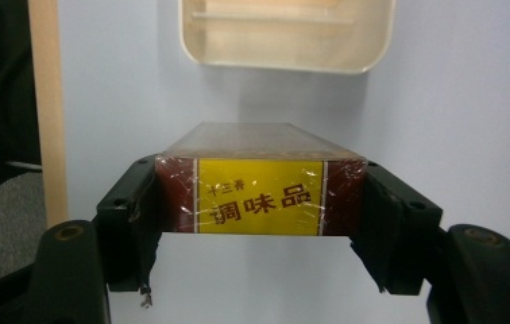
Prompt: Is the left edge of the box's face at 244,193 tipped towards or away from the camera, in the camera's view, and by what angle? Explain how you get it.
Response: Normal (right, down, forward): [0.07, 0.20, -0.98]
Result: Towards the camera by 2 degrees

